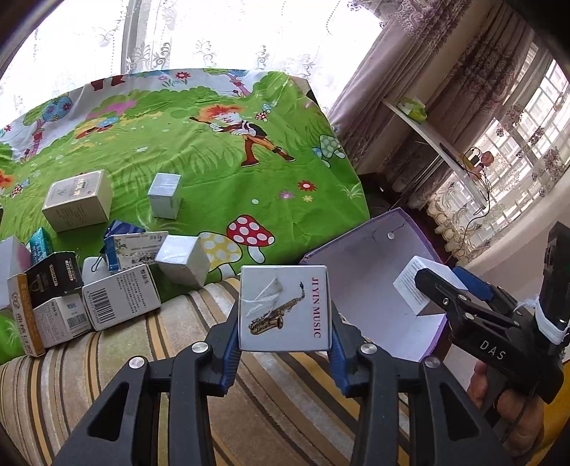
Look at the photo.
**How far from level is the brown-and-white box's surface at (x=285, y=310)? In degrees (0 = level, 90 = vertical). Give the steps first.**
Normal (right, down, forward): [0.03, -0.40, -0.91]
Up: [0.31, -0.55, -0.78]
Result: 19 degrees

